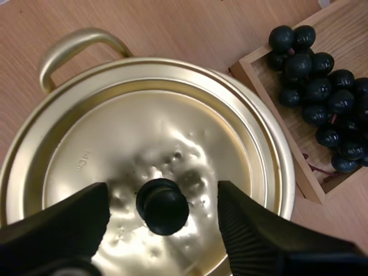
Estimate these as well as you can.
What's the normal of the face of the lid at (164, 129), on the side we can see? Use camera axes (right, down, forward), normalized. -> [0.18, 0.02, -0.98]
